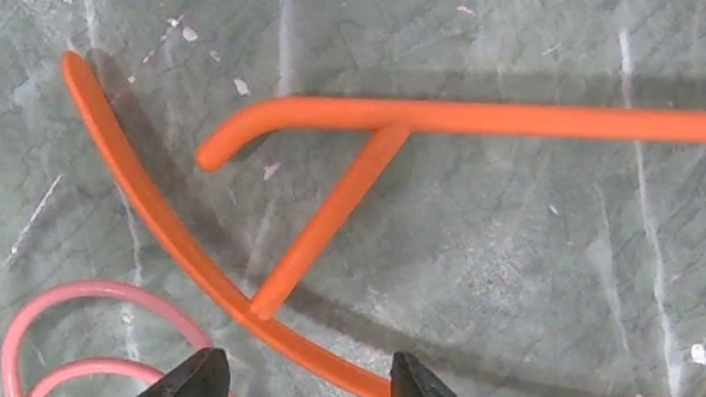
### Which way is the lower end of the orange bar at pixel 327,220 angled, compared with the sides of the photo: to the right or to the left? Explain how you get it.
Ends: lower 256,315; upper 399,122
Result: Left

